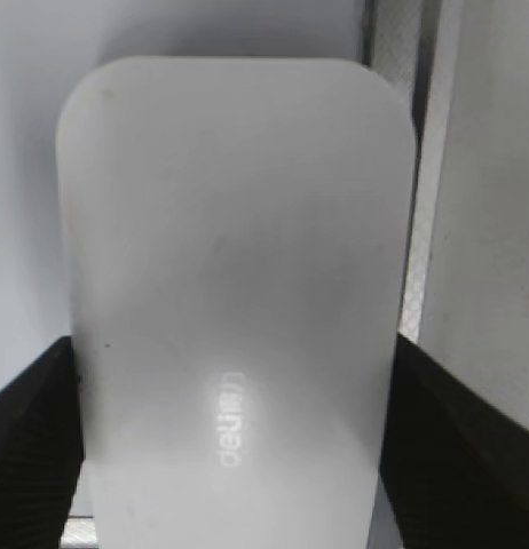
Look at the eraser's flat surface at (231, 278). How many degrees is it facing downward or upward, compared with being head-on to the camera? Downward by 20°
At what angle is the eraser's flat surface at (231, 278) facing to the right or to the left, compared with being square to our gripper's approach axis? To the left by 2°
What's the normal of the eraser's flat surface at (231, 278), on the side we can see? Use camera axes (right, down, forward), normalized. [0.04, 0.34, -0.94]
